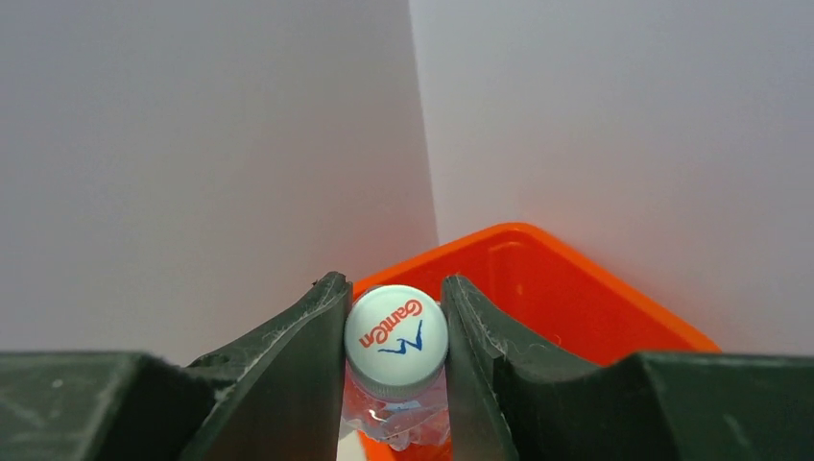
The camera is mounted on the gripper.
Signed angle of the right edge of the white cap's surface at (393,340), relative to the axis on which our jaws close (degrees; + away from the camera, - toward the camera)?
-7
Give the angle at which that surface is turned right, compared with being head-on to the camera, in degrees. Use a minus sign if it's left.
-9
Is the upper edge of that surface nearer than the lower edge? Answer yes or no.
No
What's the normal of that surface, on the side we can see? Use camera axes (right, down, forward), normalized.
(-0.12, -0.46, -0.88)
